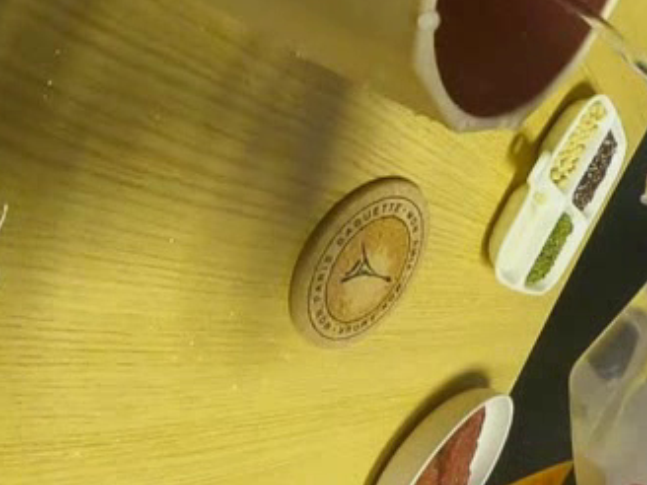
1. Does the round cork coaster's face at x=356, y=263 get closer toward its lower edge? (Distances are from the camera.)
Nope.
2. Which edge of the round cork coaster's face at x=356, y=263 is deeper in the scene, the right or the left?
Right.
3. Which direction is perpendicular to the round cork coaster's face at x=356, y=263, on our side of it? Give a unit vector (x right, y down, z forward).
(0.68, 0.35, -0.65)
